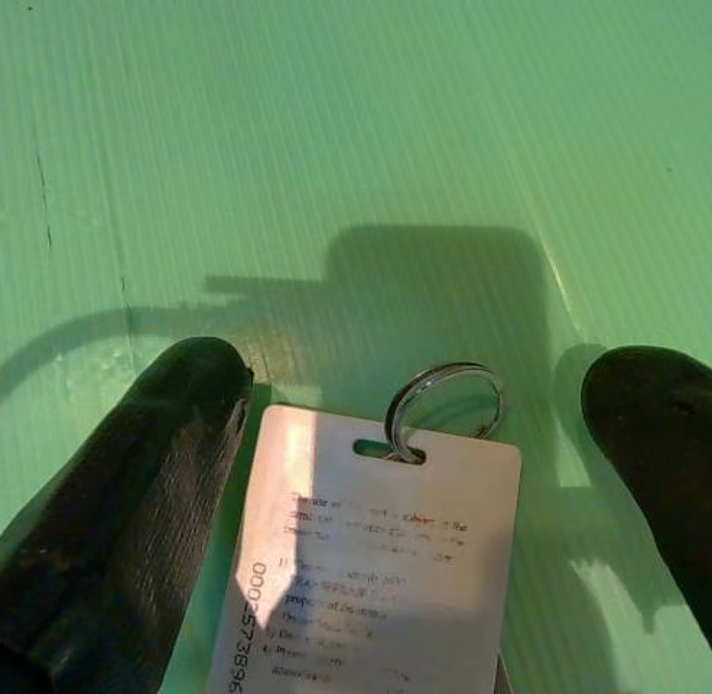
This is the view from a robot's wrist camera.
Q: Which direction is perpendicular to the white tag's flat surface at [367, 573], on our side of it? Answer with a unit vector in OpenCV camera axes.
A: [-0.02, -0.28, -0.96]
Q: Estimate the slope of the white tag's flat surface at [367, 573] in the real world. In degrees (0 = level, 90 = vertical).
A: 1 degree
